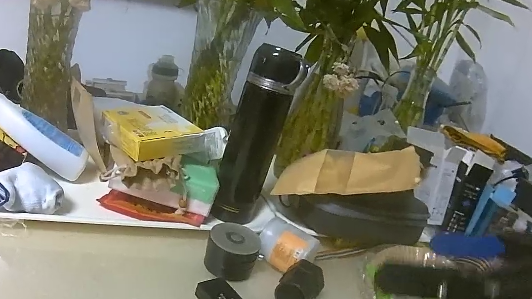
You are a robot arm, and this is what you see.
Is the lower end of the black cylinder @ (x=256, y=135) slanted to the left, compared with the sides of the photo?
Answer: yes
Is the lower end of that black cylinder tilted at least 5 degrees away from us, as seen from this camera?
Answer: yes
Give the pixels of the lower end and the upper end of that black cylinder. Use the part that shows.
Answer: (x=229, y=222) and (x=283, y=49)
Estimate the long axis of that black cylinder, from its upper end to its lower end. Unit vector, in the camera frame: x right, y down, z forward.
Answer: (-0.30, 0.91, 0.30)
